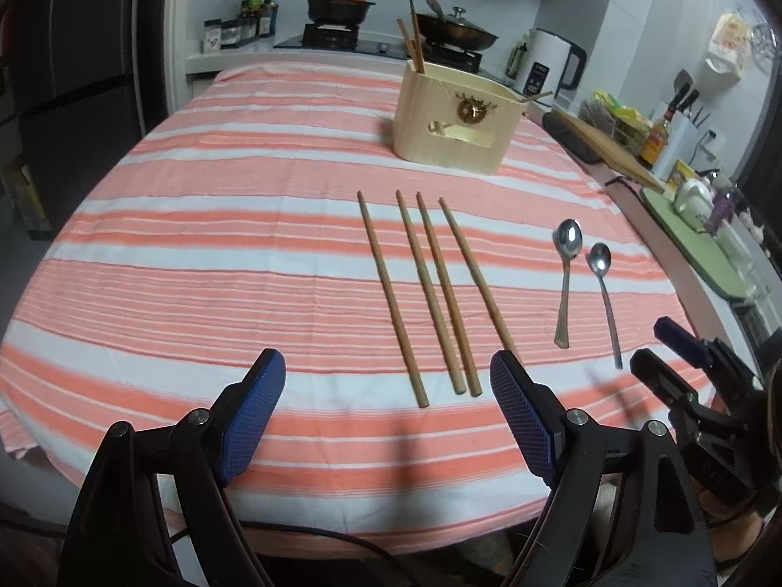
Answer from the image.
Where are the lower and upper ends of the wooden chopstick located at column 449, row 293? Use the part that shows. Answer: column 476, row 396 and column 417, row 192
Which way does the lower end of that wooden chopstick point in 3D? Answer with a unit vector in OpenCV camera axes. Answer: (0.12, 0.79, -0.61)
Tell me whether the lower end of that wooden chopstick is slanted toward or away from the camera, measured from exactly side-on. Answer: Toward
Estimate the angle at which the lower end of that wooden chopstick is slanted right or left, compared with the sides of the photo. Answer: Right by 16 deg
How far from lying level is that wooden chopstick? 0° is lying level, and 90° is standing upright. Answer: 1 deg
